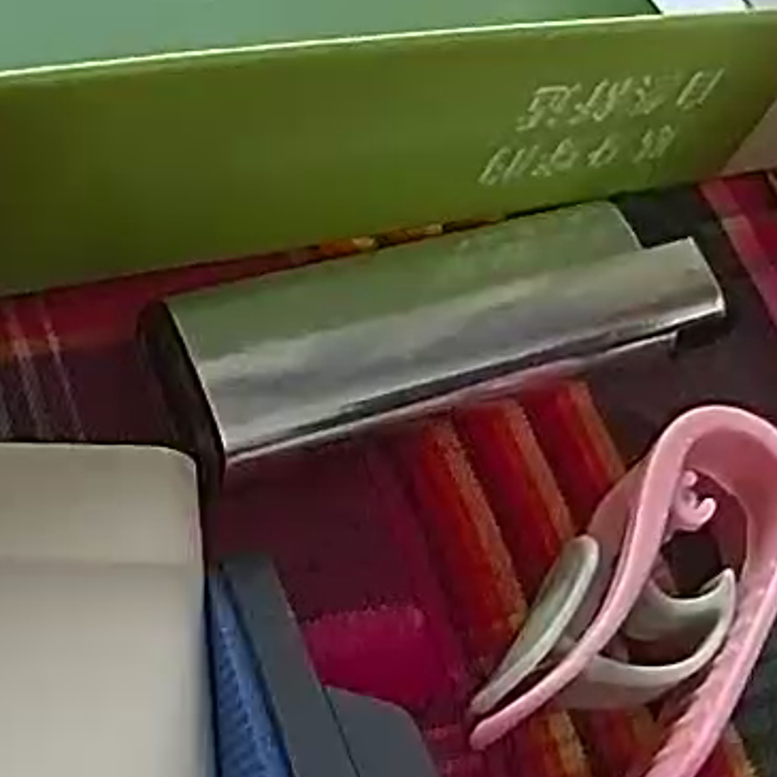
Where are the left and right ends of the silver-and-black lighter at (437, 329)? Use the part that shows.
(159, 399) and (712, 253)
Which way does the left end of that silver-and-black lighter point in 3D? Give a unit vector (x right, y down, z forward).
(-0.84, 0.23, -0.49)
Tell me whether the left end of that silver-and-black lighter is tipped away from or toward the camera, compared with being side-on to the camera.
Toward the camera.
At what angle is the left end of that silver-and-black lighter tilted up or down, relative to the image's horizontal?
Down by 15°.
